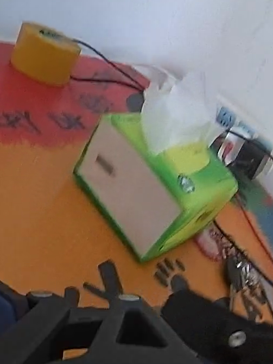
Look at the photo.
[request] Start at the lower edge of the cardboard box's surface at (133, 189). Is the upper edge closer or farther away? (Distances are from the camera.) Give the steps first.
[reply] Normal (right, down, forward): x=-0.53, y=0.11, z=-0.84
Result: closer
